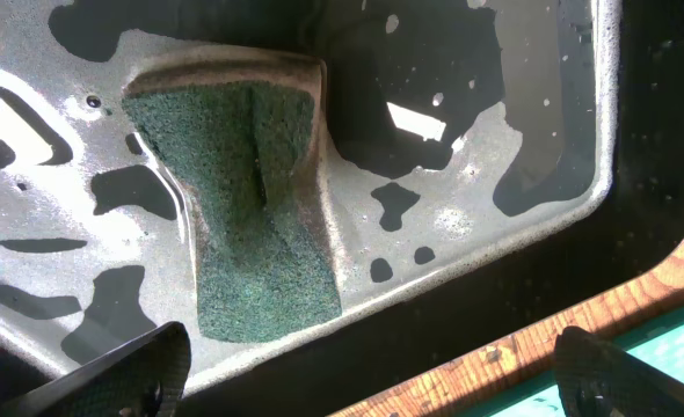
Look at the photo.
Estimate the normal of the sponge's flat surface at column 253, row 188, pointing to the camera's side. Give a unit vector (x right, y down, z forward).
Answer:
(0.27, 0.48, -0.84)
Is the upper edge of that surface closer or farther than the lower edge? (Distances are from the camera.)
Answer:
Closer
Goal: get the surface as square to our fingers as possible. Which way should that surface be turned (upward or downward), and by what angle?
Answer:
Turn it up by 4°
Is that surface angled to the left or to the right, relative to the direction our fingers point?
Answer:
Right
